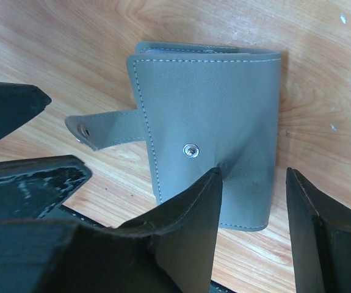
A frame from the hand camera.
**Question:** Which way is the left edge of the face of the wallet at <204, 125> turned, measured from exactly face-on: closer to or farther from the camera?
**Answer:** Farther

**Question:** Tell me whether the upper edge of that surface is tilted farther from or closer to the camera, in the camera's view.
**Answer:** Closer

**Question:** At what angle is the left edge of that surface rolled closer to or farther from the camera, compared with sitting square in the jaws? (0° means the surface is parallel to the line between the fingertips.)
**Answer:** Farther by 5 deg

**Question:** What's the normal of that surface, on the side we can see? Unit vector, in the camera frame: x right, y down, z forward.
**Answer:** [-0.34, 0.45, -0.82]

